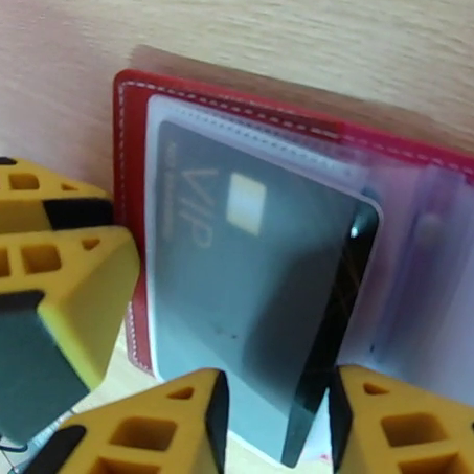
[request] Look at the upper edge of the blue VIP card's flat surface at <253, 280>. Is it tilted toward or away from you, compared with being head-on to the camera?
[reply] Toward.
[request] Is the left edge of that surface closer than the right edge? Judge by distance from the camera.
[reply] No.
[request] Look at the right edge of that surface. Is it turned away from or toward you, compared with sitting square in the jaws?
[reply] Toward.
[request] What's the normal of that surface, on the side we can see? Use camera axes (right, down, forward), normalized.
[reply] [-0.59, 0.35, -0.73]
